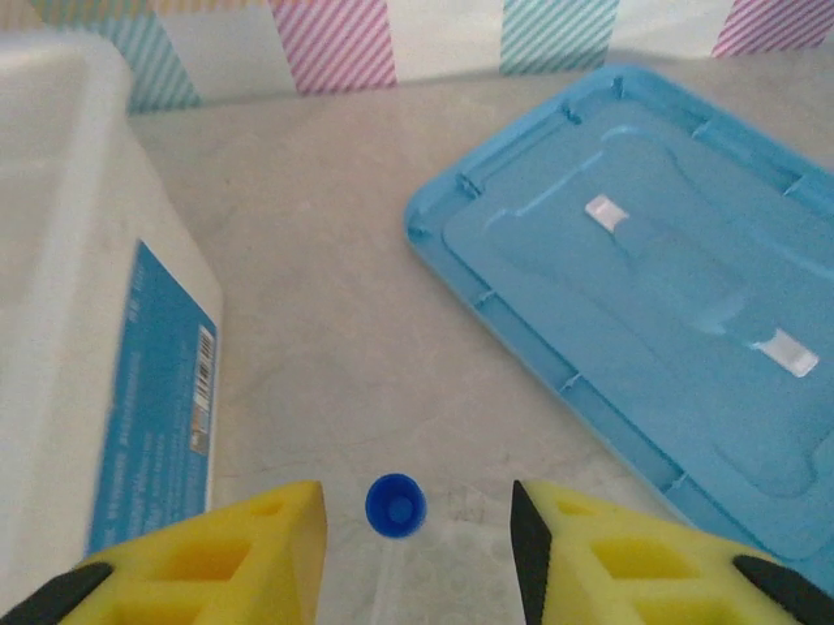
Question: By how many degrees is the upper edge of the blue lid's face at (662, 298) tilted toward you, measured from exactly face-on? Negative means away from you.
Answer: -30

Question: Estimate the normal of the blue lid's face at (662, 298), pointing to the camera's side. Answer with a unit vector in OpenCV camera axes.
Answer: [-0.08, -0.46, -0.89]

